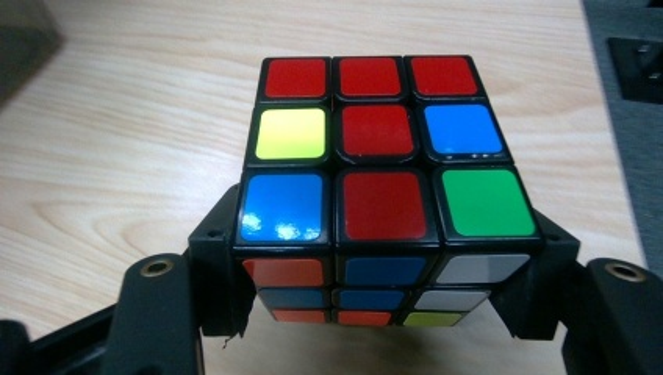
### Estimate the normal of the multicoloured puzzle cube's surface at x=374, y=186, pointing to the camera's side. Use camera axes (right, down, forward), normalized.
[-0.04, -0.50, -0.87]

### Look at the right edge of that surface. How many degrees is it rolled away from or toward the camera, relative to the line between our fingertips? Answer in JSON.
{"direction": "toward", "degrees": 3}

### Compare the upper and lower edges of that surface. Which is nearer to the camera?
The lower edge.

